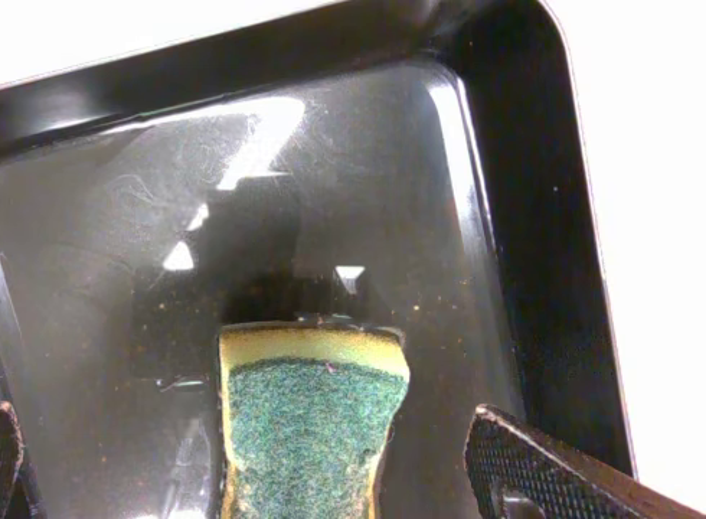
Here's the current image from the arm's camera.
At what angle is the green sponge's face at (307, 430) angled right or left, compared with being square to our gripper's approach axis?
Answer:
2 deg left
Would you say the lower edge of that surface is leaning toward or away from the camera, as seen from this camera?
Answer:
away
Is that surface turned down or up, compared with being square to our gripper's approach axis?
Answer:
up
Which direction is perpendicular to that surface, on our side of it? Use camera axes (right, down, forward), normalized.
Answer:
(0.20, 0.11, -0.97)
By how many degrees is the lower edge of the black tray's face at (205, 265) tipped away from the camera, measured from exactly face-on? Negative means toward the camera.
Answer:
7
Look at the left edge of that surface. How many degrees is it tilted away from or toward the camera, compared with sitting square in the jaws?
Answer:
0 deg
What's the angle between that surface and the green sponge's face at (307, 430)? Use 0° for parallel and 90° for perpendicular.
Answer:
1 deg
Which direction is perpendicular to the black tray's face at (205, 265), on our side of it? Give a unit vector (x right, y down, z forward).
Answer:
(0.22, 0.11, -0.97)
